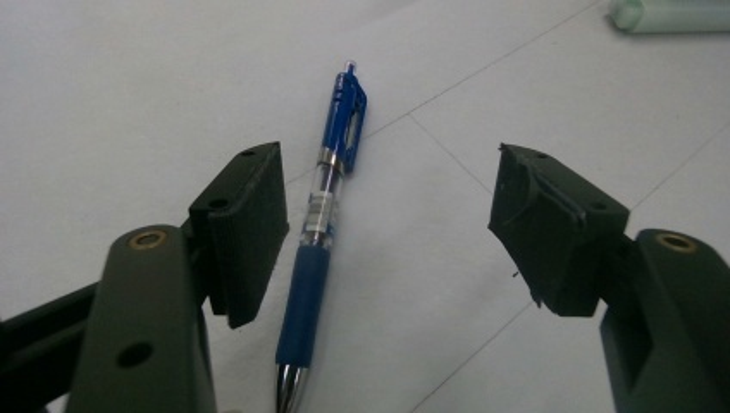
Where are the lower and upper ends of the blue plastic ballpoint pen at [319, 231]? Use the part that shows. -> [280, 412] and [356, 63]
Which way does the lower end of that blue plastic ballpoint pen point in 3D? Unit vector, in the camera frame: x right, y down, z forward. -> [-0.14, 0.86, -0.49]
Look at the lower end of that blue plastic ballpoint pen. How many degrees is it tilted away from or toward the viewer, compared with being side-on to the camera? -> 30 degrees toward.
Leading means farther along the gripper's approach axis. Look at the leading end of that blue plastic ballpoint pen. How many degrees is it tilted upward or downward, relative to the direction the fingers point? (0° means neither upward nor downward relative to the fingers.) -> 43 degrees up.
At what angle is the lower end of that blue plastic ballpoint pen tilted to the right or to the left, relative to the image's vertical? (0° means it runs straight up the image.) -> 12 degrees left.
